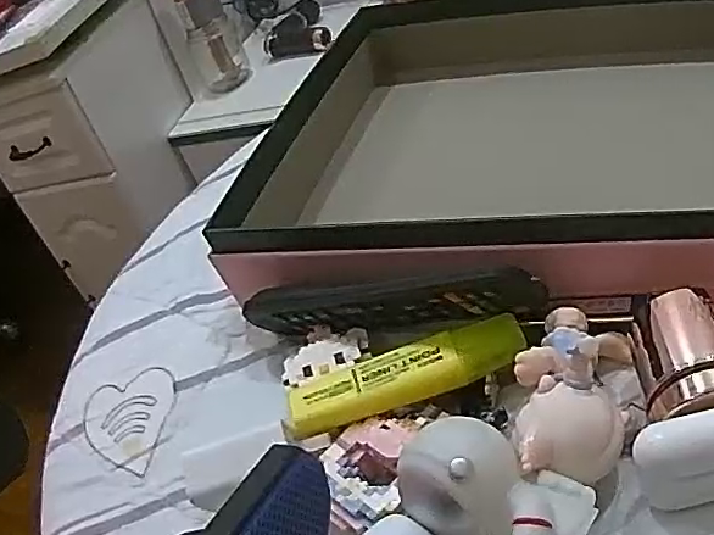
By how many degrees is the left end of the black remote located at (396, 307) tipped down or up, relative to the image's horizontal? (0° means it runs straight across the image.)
5 degrees down.
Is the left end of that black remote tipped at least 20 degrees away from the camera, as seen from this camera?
Yes.
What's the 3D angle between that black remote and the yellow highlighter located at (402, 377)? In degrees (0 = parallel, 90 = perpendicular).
31 degrees.
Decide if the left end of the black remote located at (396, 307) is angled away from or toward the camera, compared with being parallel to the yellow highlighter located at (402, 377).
Away.
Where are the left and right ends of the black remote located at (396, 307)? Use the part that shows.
(244, 320) and (550, 294)
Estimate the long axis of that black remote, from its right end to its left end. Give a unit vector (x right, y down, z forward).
[-0.84, 0.09, 0.53]
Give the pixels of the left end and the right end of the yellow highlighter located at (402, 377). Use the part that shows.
(281, 420) and (523, 332)
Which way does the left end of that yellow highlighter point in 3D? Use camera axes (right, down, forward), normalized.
[-0.94, 0.33, 0.06]
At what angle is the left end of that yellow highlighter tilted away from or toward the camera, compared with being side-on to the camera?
3 degrees away.
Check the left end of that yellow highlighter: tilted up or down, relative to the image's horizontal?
Down.
